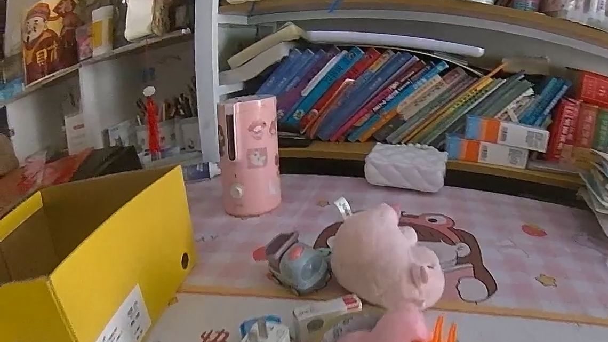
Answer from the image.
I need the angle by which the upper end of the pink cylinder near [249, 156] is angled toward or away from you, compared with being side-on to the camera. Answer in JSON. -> {"direction": "toward", "degrees": 14}
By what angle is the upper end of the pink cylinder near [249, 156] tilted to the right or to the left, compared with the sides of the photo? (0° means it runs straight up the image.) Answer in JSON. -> {"direction": "left", "degrees": 1}
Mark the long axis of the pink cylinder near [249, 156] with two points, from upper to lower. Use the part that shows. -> [250, 96] and [252, 216]
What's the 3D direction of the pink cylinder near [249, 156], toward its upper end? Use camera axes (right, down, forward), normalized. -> (0.00, -0.96, -0.28)
